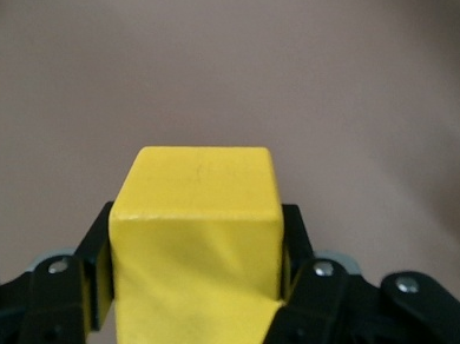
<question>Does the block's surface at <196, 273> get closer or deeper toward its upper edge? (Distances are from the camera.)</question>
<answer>closer</answer>
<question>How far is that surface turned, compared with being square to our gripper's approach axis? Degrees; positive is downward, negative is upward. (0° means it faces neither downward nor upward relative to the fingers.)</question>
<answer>1</answer>
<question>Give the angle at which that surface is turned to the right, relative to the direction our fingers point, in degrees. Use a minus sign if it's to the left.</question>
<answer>-3</answer>
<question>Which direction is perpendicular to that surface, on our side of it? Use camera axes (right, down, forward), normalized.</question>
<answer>[-0.06, 0.36, -0.93]</answer>
